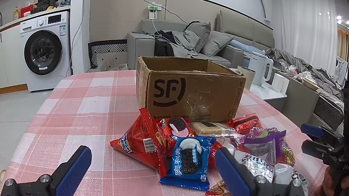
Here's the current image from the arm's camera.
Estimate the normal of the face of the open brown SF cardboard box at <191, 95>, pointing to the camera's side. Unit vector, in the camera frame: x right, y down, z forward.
[0.29, 0.40, -0.87]
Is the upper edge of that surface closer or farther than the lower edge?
closer
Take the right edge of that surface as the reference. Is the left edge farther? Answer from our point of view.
no
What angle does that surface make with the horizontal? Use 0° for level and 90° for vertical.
86°
